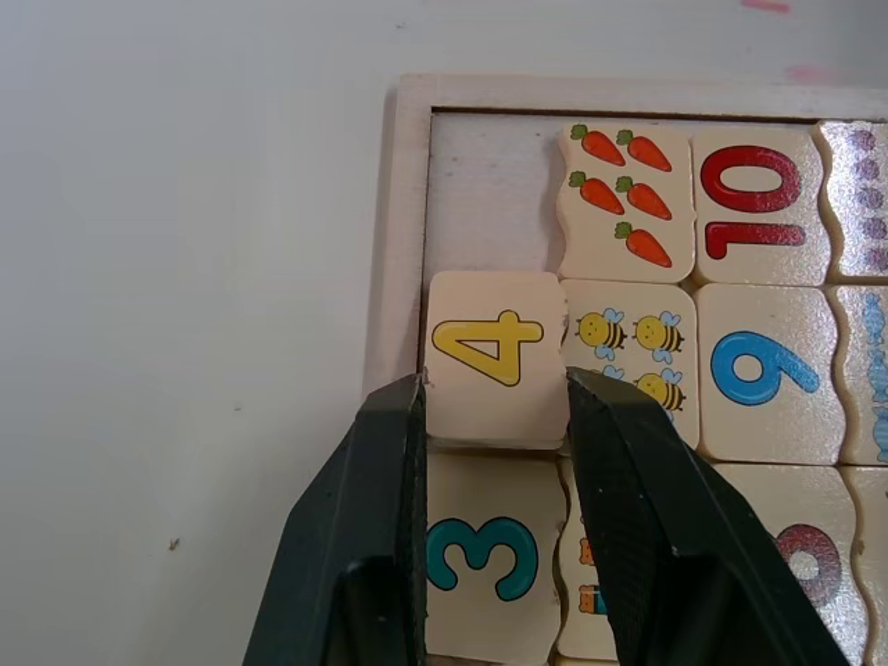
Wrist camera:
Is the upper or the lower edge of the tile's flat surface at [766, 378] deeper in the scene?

the upper edge

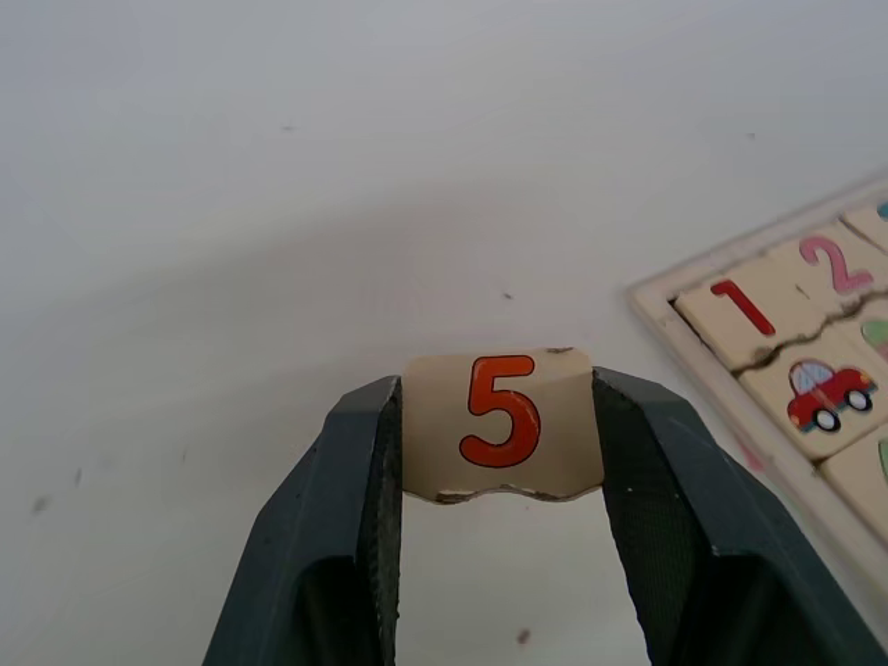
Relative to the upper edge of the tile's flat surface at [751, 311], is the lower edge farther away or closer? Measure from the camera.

closer

